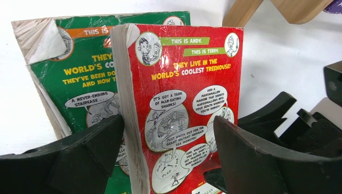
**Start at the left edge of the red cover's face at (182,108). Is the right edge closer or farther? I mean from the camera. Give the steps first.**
Normal (right, down, forward): (0.52, 0.22, -0.83)
Result: farther

